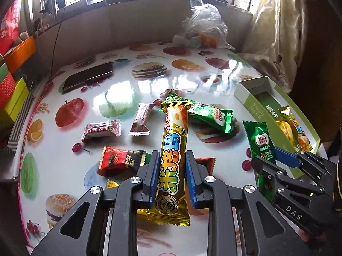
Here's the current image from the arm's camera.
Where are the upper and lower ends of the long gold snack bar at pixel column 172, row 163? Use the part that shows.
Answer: column 177, row 100 and column 167, row 225
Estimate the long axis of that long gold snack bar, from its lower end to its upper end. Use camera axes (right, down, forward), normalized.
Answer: [0.08, -0.84, 0.53]
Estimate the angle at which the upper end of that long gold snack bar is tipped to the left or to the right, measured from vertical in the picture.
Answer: 5 degrees to the right
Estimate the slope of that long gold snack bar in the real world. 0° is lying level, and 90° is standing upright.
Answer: 2 degrees
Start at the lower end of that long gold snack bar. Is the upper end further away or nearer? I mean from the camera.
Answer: further away
